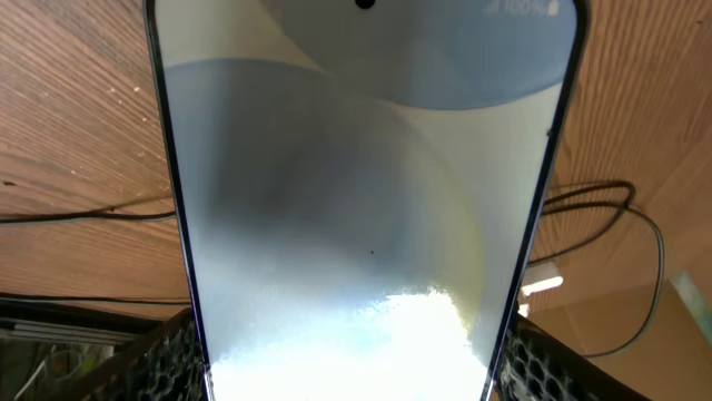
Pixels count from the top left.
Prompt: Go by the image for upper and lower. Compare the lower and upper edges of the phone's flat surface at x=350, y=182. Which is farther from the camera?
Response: Lower

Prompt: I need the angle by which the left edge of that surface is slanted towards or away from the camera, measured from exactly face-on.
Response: 0°

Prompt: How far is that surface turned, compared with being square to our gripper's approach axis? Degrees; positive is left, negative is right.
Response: -1

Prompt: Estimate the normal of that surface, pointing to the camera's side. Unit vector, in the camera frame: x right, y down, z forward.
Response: [0.02, 0.41, -0.91]

